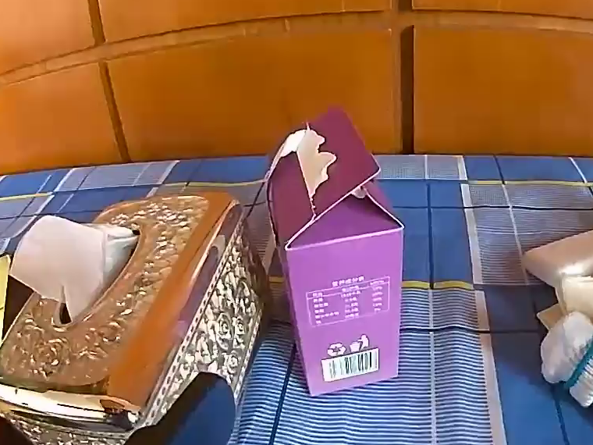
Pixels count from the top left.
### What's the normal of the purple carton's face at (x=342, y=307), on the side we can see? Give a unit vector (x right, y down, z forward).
[0.15, 0.53, -0.84]

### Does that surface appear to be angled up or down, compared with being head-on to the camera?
down

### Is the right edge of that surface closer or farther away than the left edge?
farther away

